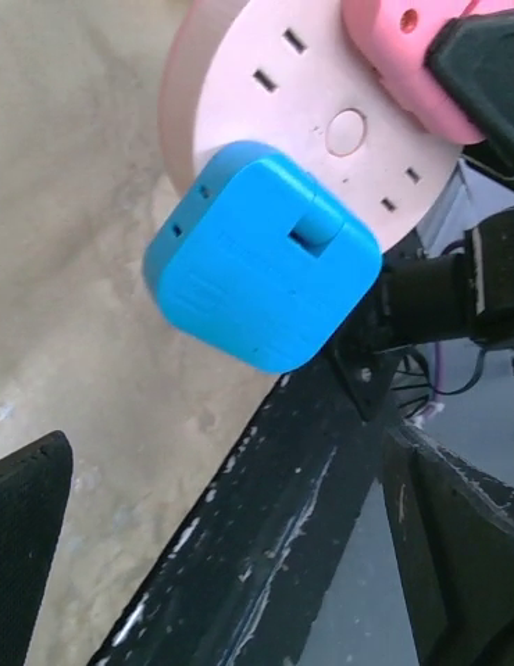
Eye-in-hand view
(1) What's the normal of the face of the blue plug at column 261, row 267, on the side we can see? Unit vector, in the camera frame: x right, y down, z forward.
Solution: [0.41, 0.45, -0.79]
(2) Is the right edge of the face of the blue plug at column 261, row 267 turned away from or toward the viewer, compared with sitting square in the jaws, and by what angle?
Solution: 24 deg away from the viewer.
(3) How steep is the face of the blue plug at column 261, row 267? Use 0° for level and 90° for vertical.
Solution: 43 deg.
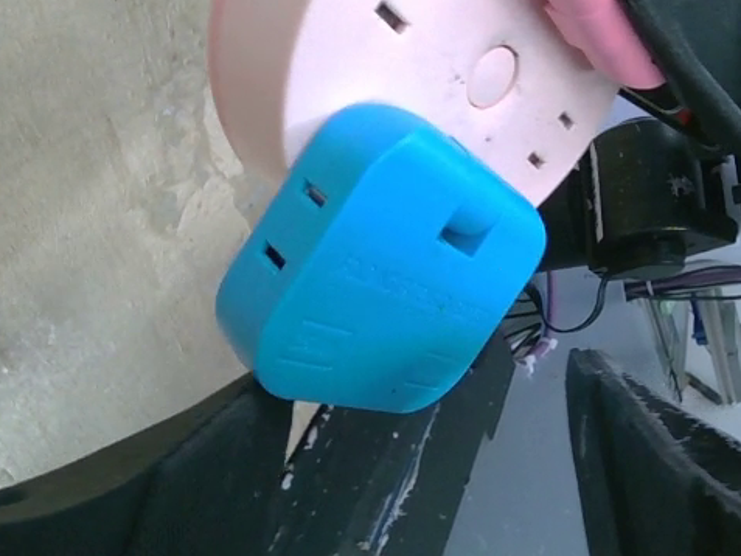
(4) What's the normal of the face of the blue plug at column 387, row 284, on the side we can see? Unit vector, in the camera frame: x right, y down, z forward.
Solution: [0.54, 0.49, -0.68]
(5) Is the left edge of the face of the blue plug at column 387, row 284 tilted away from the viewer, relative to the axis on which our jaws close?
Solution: Nope.
